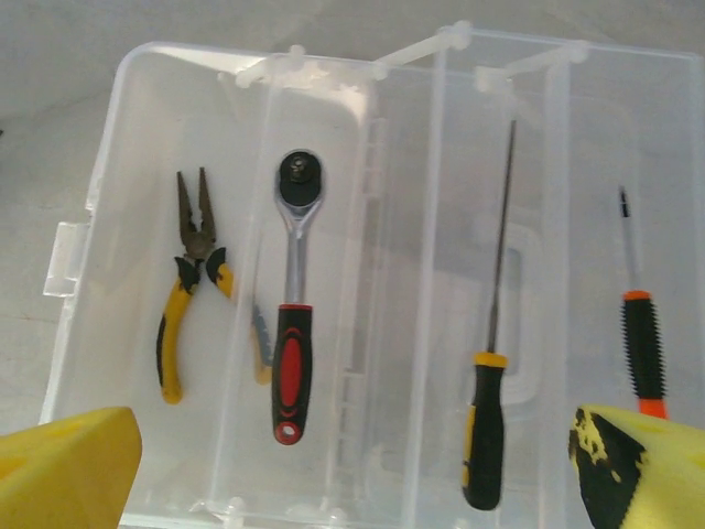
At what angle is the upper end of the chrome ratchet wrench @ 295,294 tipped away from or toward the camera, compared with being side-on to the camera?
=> 11° away
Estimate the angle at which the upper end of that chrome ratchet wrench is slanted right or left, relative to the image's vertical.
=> 2° right
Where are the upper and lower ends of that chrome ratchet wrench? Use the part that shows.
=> 300,150 and 290,444
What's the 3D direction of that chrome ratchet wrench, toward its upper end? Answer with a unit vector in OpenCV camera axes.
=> x=0.00, y=-0.97, z=0.24
